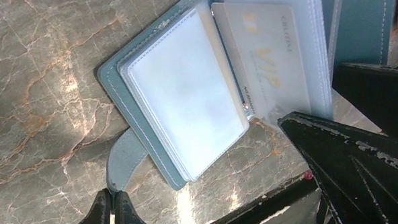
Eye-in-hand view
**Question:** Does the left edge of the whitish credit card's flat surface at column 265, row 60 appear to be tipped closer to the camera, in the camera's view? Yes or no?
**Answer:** No

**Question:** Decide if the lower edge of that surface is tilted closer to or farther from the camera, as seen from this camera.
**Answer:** Farther

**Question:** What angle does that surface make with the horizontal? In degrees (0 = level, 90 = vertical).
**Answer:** 86°

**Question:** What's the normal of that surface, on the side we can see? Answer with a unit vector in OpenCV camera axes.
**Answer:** [-0.66, 0.59, -0.46]

